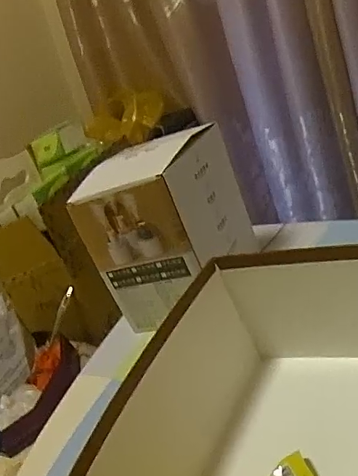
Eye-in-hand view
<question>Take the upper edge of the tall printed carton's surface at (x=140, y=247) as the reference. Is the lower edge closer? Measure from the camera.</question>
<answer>No</answer>
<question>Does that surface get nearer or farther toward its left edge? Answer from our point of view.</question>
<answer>Farther</answer>
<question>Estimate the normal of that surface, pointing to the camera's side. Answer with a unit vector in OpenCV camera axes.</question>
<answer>x=-0.40, y=0.54, z=-0.74</answer>
